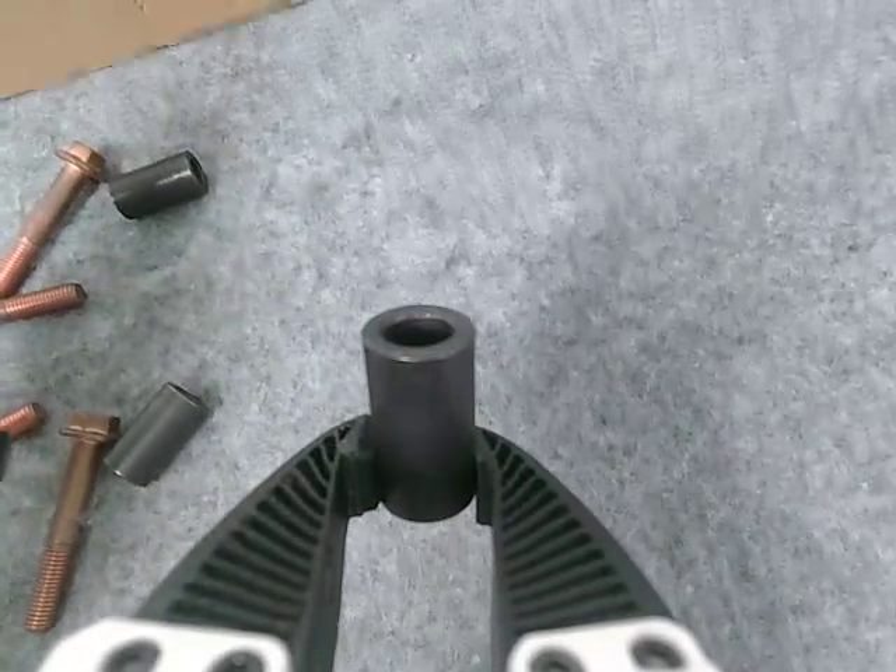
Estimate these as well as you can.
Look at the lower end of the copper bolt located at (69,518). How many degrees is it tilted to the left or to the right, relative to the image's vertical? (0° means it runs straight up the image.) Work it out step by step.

Ends: lower (41,632); upper (97,414)
Result: Left by 14 deg.

